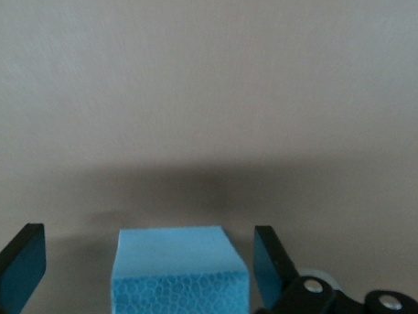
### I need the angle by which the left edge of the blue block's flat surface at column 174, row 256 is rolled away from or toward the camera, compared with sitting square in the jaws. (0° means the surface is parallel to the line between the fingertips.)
toward by 1°

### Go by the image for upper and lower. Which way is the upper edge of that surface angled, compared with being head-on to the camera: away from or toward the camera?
away

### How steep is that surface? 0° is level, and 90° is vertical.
90°

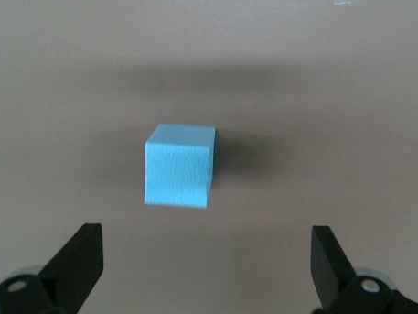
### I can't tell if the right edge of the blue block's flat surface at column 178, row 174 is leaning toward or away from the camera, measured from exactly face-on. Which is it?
toward

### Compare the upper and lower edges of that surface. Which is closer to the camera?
upper

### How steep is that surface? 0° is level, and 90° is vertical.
2°

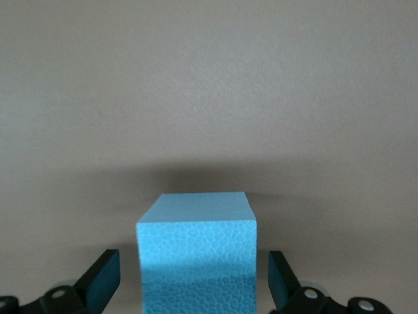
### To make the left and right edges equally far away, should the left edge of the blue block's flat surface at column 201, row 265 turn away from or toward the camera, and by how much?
turn it toward the camera by 3°

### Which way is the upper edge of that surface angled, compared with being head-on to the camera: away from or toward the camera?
toward

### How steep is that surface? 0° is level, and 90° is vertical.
1°

